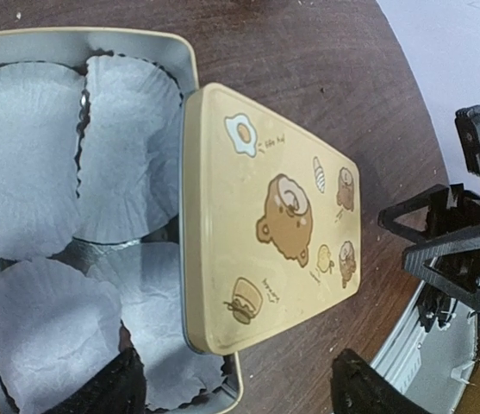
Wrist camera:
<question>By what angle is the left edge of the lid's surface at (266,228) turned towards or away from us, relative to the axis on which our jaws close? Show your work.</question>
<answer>Normal (right, down, forward): [0.76, -0.10, -0.65]
Line between the fingertips: [1.00, 0.00, 0.01]
Result: 49° towards</answer>
